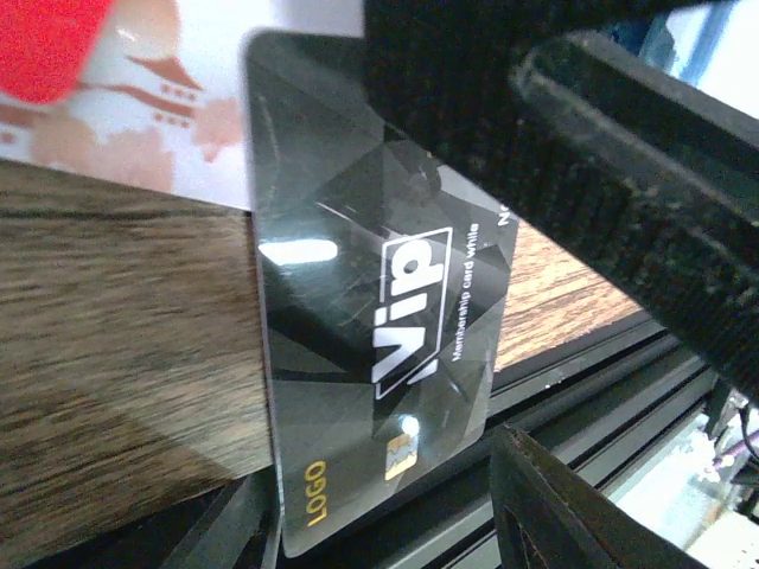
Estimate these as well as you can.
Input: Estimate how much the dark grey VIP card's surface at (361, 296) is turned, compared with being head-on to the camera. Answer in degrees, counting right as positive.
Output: 39
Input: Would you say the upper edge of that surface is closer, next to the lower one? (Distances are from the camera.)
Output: Yes.
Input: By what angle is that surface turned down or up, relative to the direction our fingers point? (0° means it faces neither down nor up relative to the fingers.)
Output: 4 deg down.
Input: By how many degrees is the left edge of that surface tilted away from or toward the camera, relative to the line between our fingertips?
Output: 38 deg toward.
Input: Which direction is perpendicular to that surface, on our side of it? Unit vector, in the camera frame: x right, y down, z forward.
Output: (0.61, 0.37, -0.70)
